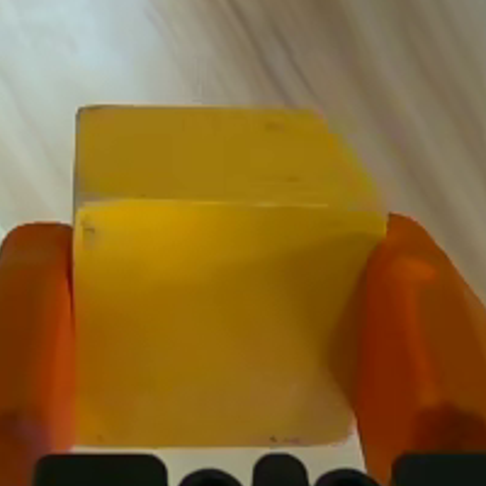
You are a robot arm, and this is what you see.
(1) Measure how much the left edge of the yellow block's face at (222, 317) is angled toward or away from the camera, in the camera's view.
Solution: toward the camera by 7°
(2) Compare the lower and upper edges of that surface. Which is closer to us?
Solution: the upper edge
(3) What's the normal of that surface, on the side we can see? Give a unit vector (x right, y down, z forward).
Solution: x=0.13, y=0.51, z=-0.85
